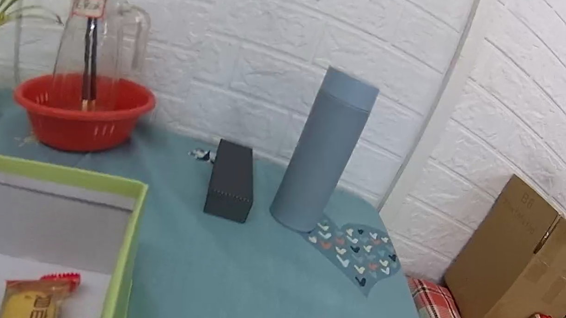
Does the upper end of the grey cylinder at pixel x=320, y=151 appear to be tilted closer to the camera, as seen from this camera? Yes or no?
yes
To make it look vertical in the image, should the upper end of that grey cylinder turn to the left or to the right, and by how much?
turn it 23 degrees to the left
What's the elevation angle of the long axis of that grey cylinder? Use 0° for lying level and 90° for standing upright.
88 degrees
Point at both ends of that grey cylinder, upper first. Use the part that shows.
x=351, y=75 and x=287, y=226
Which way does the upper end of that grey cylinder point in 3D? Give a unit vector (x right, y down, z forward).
[0.34, -0.88, -0.34]
